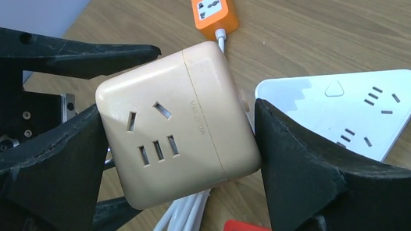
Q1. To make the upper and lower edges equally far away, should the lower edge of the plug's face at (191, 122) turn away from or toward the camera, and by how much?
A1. Turn it toward the camera by 4 degrees

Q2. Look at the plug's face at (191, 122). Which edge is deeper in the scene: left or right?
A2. Left

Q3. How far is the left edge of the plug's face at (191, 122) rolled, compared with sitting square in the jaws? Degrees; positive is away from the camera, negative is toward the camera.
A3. 8

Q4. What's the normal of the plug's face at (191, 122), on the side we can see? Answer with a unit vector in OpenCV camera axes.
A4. (-0.11, 0.04, -0.99)

